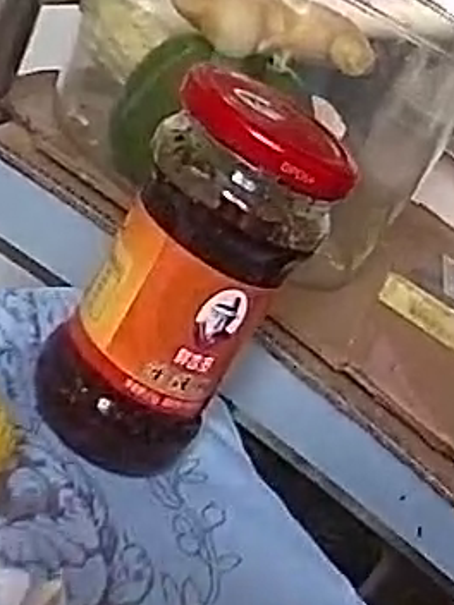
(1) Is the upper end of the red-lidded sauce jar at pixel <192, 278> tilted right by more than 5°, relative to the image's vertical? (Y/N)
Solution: Y
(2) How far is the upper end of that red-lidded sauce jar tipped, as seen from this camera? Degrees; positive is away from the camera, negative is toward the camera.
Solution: -23
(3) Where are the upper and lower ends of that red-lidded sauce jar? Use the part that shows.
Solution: <286, 91> and <87, 459>
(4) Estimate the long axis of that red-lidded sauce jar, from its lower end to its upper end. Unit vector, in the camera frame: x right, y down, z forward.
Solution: x=0.49, y=-0.79, z=-0.38
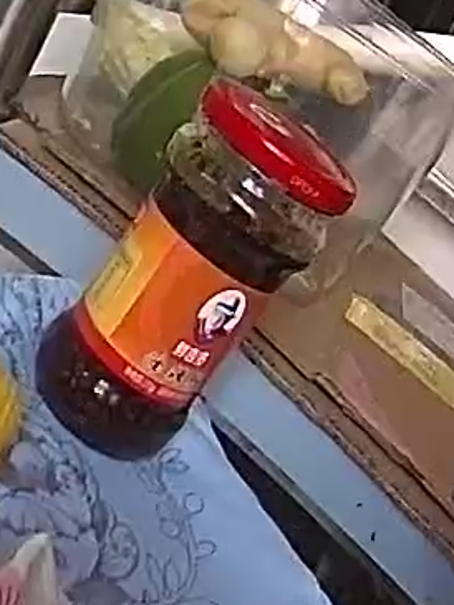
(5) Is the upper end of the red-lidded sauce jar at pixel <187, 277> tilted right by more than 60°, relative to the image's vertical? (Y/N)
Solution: N
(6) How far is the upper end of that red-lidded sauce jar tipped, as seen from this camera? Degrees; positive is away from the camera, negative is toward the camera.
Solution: -20
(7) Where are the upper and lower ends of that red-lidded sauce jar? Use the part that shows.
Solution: <295, 119> and <69, 430>
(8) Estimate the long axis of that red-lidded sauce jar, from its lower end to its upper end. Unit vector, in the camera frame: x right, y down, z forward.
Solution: x=0.60, y=-0.73, z=-0.32
